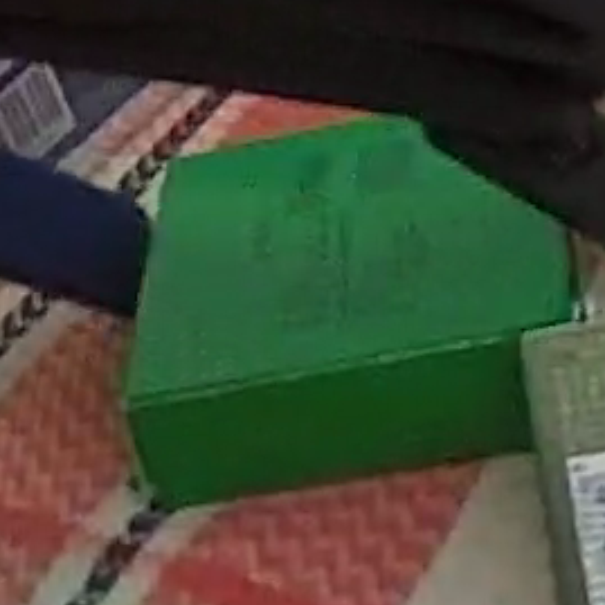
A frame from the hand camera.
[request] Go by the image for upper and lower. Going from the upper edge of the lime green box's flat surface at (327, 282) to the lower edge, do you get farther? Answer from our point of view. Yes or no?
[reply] no
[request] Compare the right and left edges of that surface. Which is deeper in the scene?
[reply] left
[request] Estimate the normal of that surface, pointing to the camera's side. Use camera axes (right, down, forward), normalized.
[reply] [-0.28, -0.76, -0.59]
